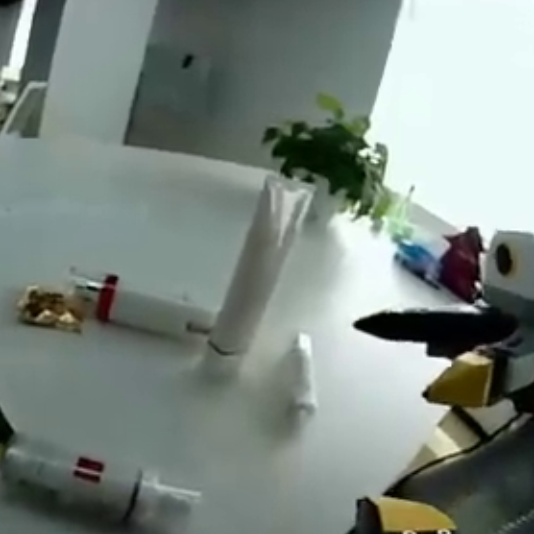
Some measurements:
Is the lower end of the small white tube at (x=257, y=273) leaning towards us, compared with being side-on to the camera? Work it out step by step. Ends: lower (x=218, y=366); upper (x=291, y=179)
Axis, upper to lower (right, down, forward): x=-0.36, y=0.88, z=0.30
Result: no
